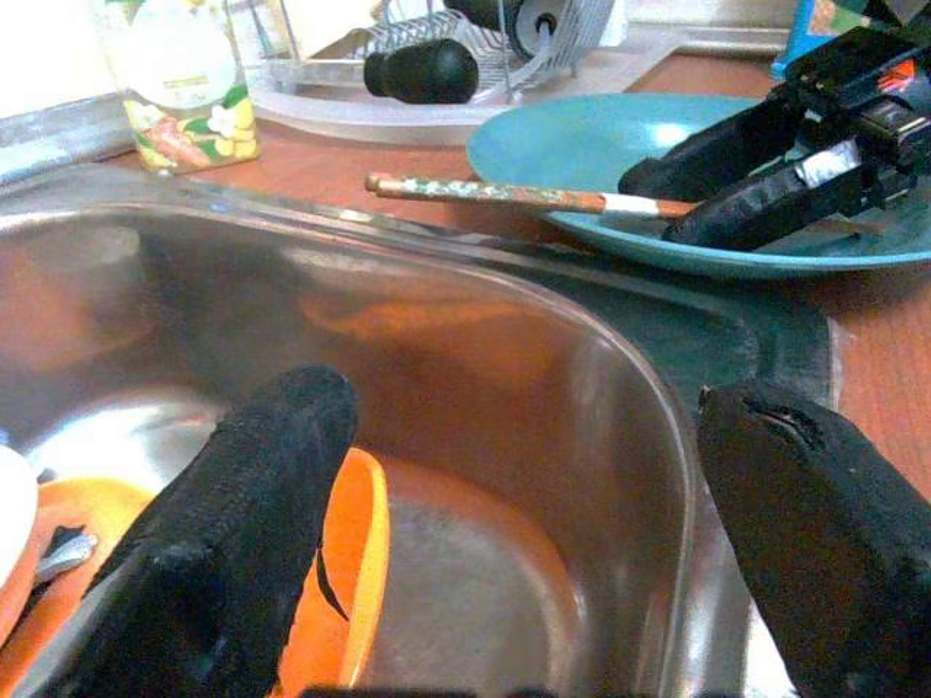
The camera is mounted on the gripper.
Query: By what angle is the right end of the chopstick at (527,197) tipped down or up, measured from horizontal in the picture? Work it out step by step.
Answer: Ends: right (695,210); left (365,185)
Result: Down by 4 degrees
